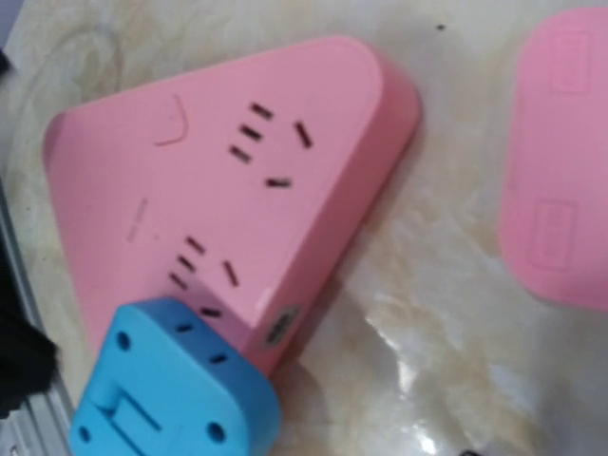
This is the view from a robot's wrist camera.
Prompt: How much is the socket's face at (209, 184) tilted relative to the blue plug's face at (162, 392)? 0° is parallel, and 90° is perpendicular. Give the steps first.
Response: Normal (right, down, forward): (-0.48, 0.00, -0.88)
Other normal: (-0.45, 0.02, -0.89)
Result: 2°

